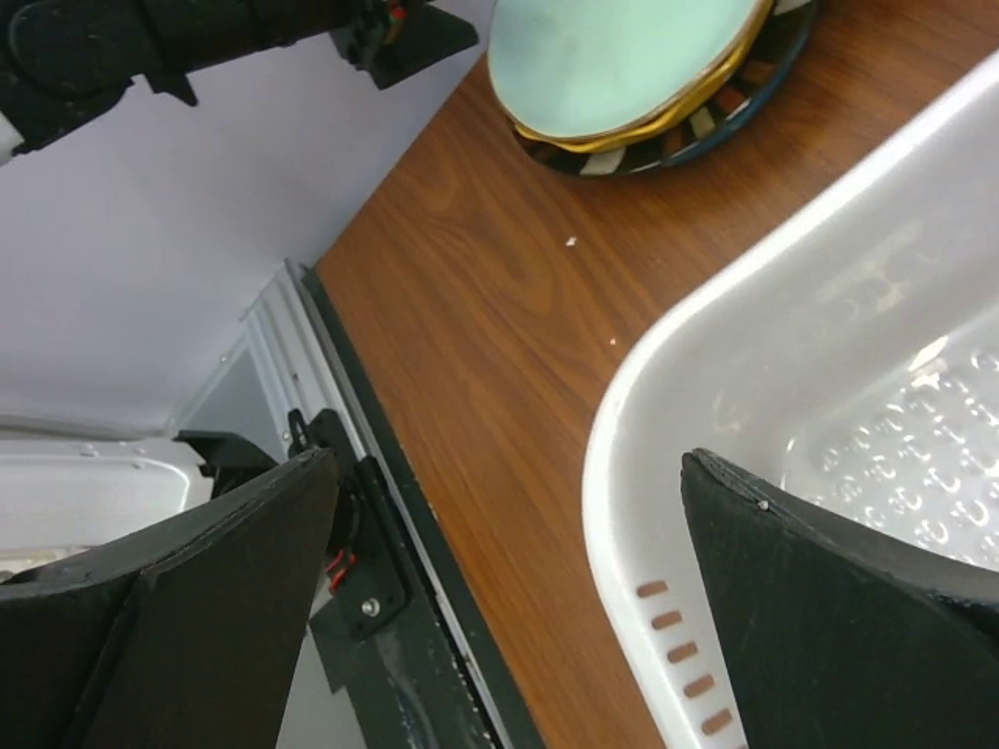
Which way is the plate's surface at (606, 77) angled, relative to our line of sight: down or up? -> up
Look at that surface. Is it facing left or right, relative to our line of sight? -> left
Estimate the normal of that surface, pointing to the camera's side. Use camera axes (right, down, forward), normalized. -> (-0.58, -0.31, -0.76)
